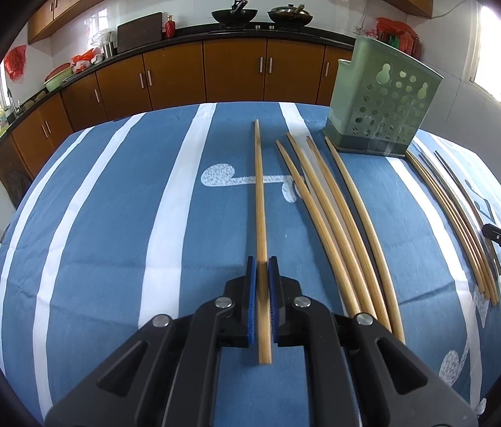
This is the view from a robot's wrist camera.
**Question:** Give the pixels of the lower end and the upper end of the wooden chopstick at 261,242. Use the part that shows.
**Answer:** 265,364 and 257,119

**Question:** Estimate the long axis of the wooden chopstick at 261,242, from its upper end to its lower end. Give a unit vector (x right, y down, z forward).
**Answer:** x=-0.01, y=0.77, z=-0.64

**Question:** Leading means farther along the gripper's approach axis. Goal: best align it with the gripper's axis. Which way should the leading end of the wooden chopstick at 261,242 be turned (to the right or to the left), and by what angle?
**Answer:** Turn it 2 degrees right

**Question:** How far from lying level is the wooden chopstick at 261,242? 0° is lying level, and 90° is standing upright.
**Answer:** 2 degrees

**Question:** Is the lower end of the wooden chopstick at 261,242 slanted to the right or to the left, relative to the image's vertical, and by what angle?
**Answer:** 2 degrees right

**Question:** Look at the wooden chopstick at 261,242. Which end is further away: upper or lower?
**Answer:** Upper

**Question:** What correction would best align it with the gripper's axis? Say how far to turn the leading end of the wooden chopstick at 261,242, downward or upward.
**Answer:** Turn it 35 degrees down

